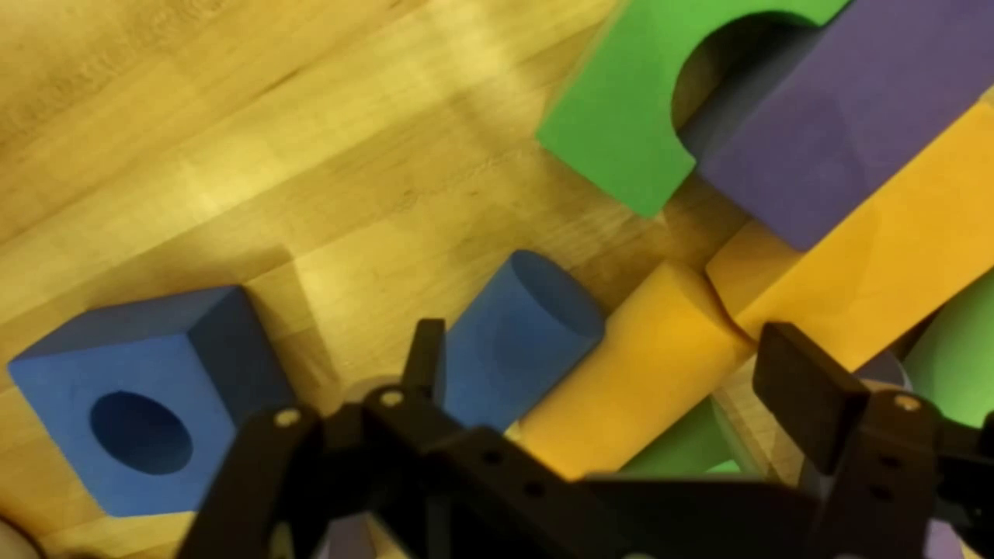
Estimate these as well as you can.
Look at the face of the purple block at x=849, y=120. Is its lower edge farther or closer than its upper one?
farther
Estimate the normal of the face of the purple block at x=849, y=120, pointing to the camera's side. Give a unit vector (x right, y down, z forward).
[-0.19, 0.43, -0.88]
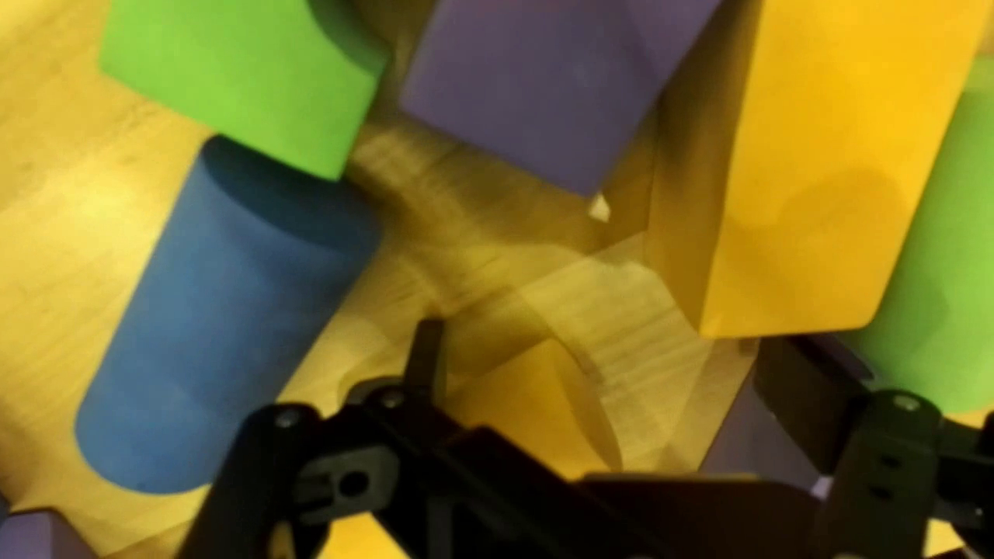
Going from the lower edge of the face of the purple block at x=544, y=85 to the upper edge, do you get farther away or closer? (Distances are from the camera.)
closer
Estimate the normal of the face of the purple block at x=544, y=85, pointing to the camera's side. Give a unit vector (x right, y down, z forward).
[0.02, 0.55, -0.84]
